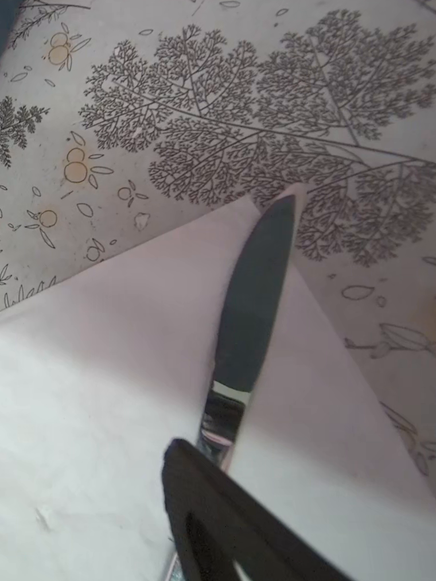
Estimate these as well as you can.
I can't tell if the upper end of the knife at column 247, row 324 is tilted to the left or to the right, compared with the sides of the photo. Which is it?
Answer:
to the right
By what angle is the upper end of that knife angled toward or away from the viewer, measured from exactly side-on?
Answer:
4 degrees away from the viewer
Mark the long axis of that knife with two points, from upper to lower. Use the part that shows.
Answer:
column 283, row 186 and column 211, row 462
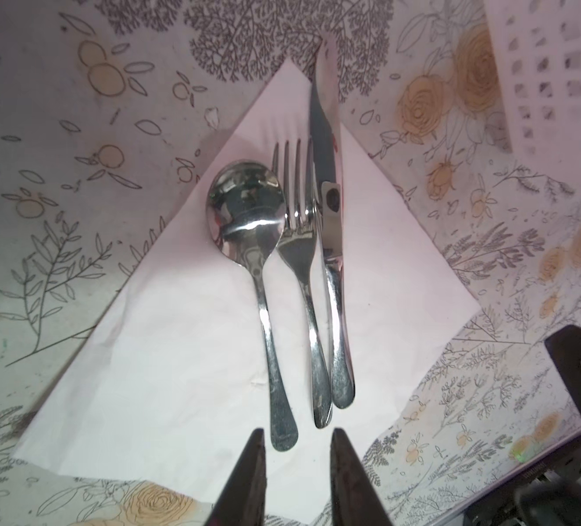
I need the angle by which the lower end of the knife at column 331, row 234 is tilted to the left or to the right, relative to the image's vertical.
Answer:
4 degrees to the right
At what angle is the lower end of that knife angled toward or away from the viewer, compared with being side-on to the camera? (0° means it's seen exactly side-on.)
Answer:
21 degrees away from the viewer
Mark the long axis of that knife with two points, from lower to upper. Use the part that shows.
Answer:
column 343, row 408 and column 317, row 35
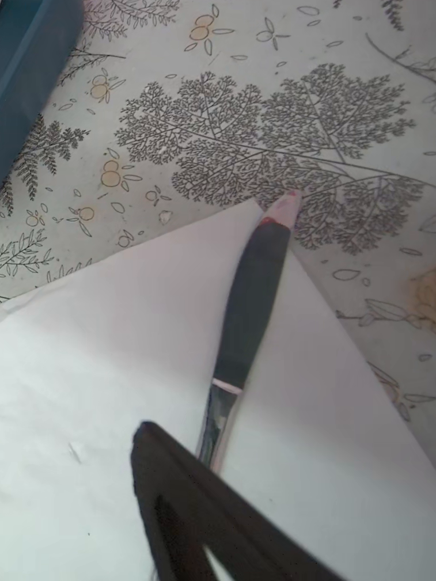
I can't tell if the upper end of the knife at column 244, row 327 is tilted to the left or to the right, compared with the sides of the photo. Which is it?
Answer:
to the right
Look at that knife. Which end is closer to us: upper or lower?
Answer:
the lower end
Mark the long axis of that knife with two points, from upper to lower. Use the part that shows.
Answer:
column 285, row 189 and column 203, row 465
